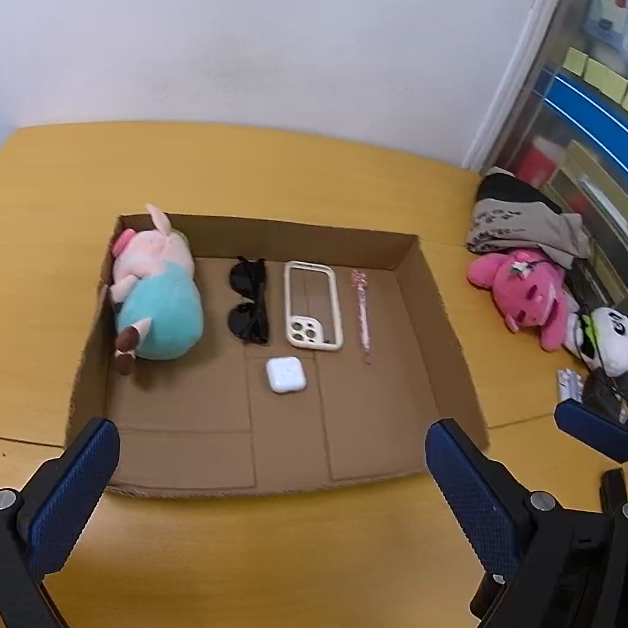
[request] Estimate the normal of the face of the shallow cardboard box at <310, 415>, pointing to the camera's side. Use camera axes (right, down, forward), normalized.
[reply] (0.27, -0.58, -0.77)
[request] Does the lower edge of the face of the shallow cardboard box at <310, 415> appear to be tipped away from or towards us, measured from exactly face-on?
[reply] Towards
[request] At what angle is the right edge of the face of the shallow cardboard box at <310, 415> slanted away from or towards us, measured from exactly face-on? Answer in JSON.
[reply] {"direction": "away", "degrees": 17}
